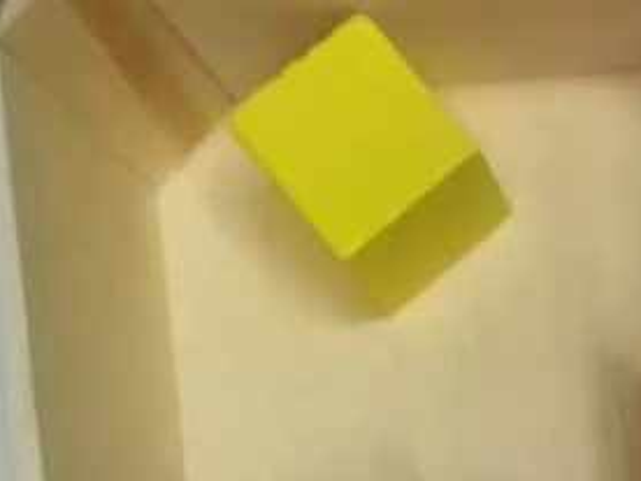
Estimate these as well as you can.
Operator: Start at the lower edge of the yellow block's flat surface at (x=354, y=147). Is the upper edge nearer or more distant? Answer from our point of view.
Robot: more distant
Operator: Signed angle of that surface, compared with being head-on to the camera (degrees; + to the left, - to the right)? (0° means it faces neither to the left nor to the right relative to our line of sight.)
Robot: 15
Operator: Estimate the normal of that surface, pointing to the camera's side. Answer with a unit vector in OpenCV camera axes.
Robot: (-0.26, -0.24, -0.93)
